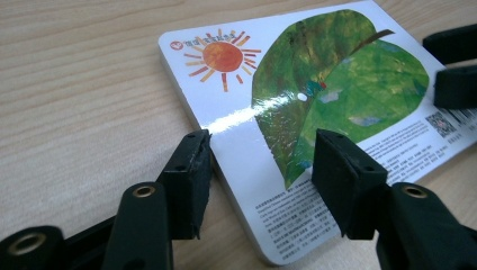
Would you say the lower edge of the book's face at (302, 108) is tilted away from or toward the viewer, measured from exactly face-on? toward the viewer
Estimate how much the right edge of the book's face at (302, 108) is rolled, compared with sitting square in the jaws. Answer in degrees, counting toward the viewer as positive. -10
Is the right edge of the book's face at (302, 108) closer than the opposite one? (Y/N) N
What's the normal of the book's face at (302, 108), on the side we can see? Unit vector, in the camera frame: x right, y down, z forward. [0.18, -0.46, -0.87]
